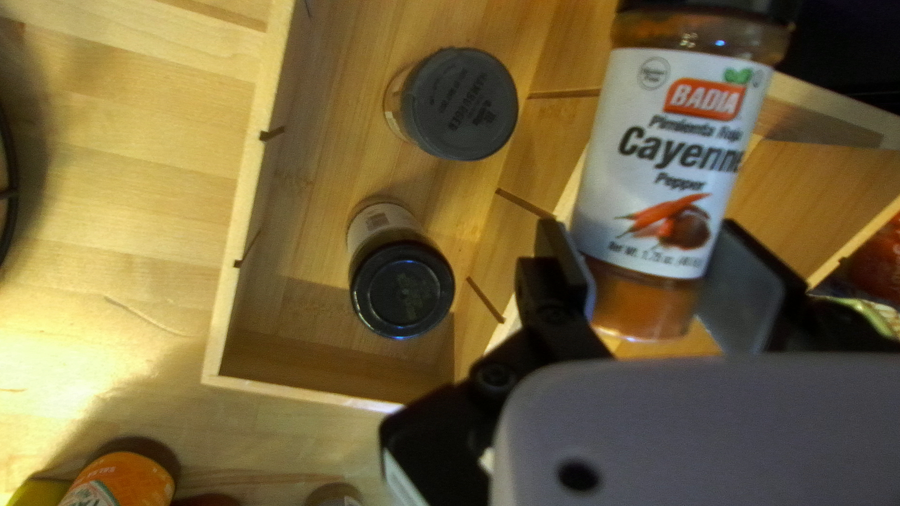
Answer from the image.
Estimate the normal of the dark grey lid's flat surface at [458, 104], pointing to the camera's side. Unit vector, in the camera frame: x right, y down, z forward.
(0.20, 0.34, -0.92)
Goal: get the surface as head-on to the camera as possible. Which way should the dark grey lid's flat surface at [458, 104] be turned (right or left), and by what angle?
turn it 13° left
